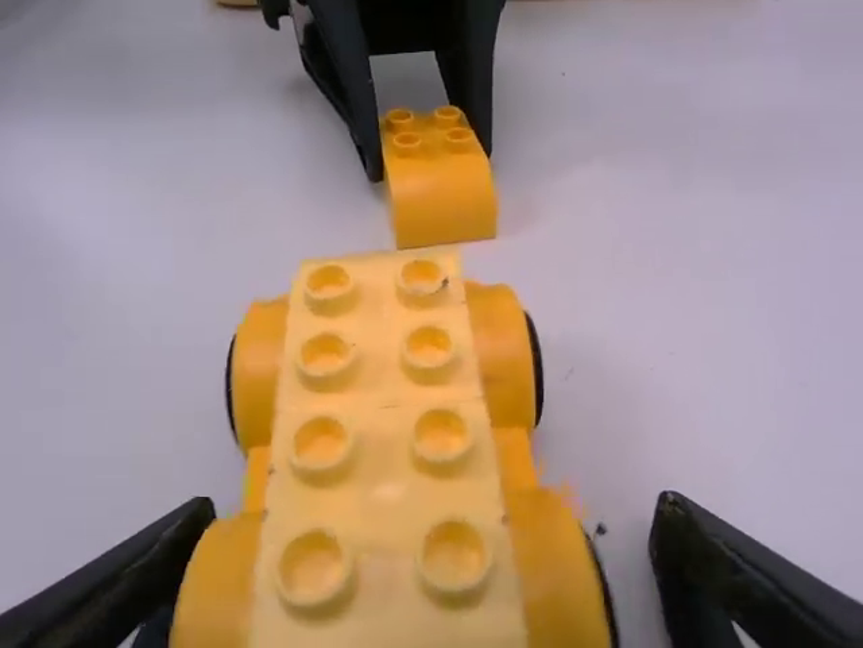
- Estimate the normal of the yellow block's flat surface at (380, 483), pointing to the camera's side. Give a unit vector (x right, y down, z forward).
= x=-0.01, y=-0.70, z=-0.71
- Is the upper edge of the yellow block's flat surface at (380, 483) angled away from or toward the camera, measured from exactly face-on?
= Away
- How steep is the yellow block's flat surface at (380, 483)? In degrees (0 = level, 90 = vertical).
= 1°
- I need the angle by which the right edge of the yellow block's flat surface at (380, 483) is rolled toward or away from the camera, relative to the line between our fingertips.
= 0°
